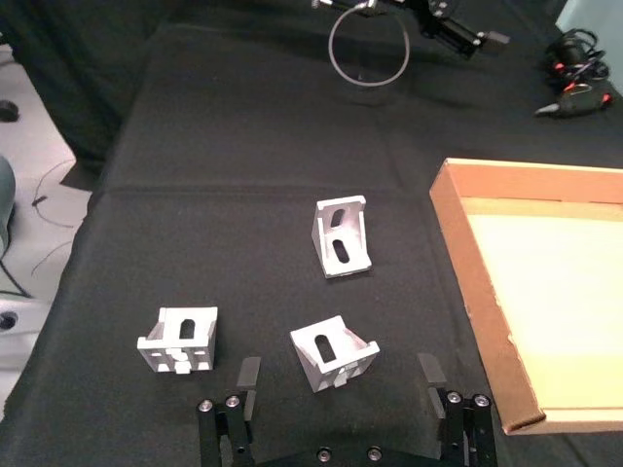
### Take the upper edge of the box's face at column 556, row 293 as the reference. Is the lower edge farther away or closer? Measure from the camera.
closer

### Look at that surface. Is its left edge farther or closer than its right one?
closer

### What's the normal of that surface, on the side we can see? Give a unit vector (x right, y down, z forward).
[0.14, -0.59, -0.79]

